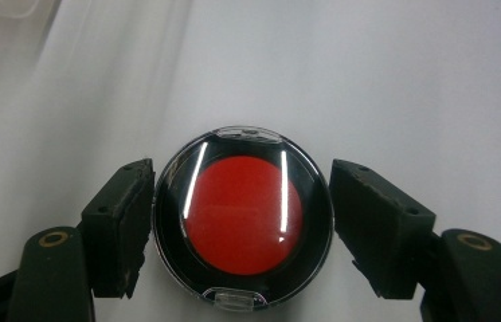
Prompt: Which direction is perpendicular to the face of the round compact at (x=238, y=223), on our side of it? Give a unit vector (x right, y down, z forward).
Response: [0.10, -0.27, -0.96]

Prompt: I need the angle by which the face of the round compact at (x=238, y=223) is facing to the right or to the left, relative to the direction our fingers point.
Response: 1 degree to the left

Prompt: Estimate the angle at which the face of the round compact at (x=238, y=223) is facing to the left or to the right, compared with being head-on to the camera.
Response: 3 degrees to the right

